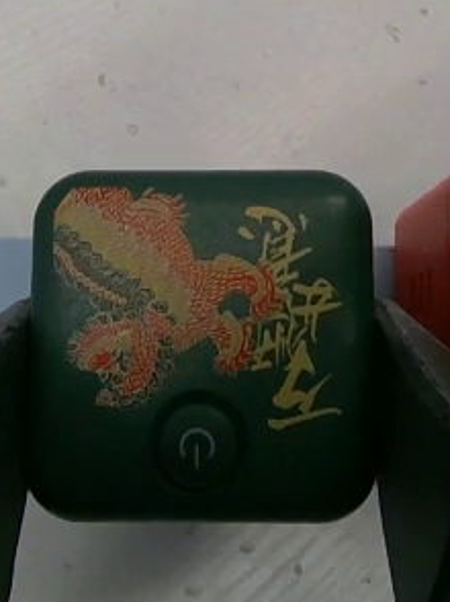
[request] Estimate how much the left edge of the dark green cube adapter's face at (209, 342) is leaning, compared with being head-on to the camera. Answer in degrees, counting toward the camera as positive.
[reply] -2
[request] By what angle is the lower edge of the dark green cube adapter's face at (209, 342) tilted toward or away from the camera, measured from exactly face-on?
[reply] 1 degree toward
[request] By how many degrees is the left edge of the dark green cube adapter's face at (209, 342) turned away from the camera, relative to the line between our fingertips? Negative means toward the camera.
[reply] 0
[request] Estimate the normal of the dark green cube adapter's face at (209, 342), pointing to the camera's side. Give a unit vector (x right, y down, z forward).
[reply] (-0.01, -0.06, -1.00)
